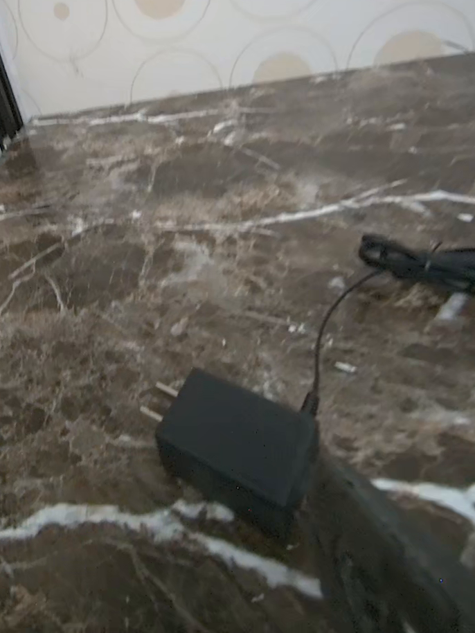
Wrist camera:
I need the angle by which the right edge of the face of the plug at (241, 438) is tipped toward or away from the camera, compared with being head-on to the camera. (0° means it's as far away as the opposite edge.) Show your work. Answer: Normal (right, down, forward): (-0.07, -0.67, -0.73)
Result: toward the camera by 4 degrees
